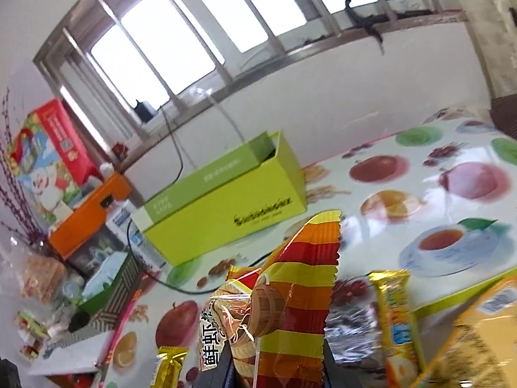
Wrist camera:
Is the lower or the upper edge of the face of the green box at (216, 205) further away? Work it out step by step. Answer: Normal (right, down, forward): (-0.09, 0.47, -0.88)
Result: lower
